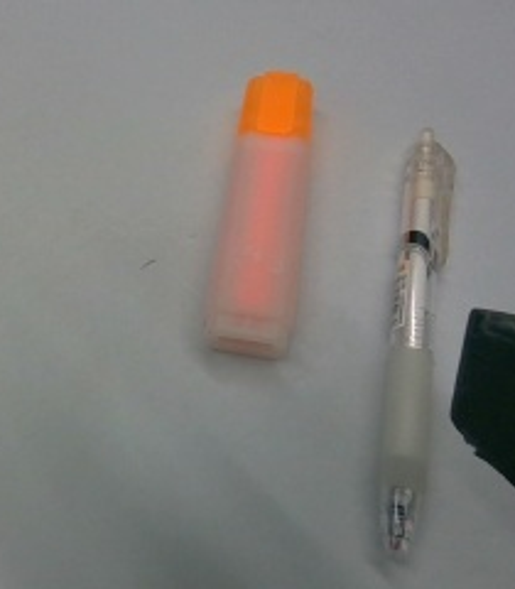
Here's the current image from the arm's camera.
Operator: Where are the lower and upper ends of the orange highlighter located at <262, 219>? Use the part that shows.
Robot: <239, 353> and <287, 73>
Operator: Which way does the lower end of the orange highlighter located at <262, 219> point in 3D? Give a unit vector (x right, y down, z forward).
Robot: [-0.14, 0.85, -0.51]
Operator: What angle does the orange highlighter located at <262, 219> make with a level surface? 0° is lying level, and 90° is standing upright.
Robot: 3 degrees.
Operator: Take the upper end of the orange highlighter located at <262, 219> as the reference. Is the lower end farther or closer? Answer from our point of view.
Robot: Closer.
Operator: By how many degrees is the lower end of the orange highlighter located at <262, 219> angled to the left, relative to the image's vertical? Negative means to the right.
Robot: 10
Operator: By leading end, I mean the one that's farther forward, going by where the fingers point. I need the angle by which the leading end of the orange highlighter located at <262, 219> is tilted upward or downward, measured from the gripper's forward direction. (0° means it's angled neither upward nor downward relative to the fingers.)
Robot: 43 degrees up.
